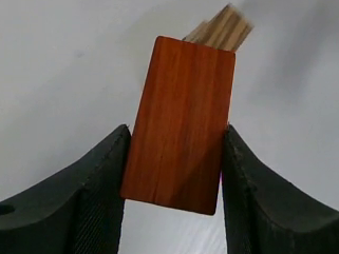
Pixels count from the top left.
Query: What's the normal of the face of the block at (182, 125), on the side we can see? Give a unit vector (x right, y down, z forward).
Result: [0.06, -0.31, -0.95]
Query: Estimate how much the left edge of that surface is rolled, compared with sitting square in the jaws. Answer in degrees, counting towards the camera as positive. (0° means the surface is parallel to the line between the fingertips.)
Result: 6
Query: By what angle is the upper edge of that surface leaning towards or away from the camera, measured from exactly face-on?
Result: 19 deg away
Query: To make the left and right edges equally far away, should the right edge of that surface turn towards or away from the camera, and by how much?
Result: turn it 6 deg towards the camera
